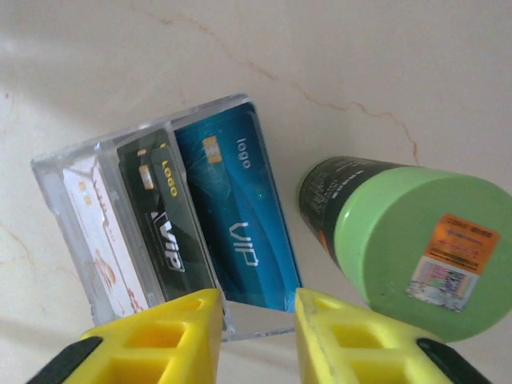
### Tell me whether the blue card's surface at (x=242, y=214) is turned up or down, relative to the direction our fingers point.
up

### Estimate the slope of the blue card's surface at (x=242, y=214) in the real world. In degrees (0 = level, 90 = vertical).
28 degrees

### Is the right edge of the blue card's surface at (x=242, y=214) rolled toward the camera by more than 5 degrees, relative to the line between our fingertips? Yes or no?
yes

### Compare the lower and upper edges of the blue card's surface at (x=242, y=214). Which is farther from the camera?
lower

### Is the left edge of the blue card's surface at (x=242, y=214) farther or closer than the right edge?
farther

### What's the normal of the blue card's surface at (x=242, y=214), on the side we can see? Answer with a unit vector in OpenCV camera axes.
x=-0.42, y=0.27, z=-0.87

